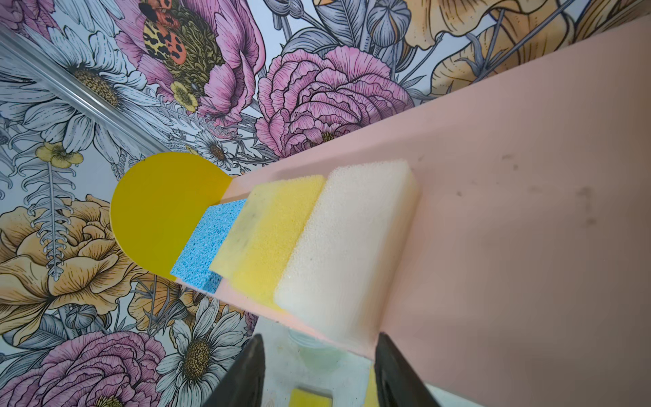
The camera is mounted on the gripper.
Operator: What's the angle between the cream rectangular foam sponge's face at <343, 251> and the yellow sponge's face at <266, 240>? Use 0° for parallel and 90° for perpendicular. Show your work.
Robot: Normal (right, down, forward): (-0.50, -0.50, -0.71)
Other normal: (-0.62, -0.53, -0.57)
Result: 11 degrees
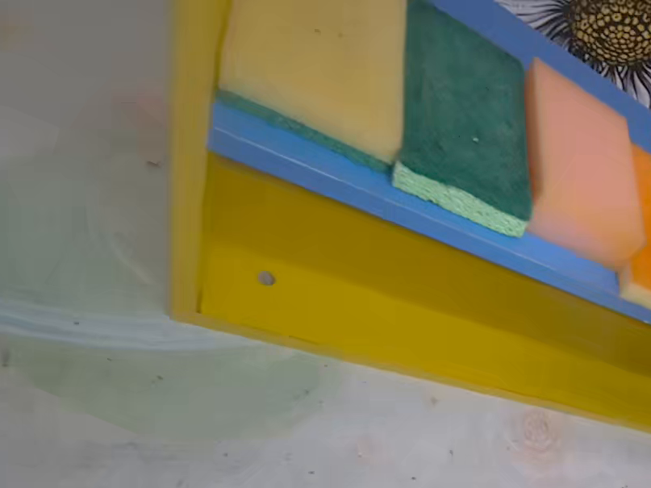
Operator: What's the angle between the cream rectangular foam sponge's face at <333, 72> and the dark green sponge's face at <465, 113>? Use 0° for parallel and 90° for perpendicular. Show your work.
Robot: Normal (right, down, forward): (0.25, -0.59, -0.76)
Other normal: (0.24, -0.61, -0.76)
Result: 1 degree
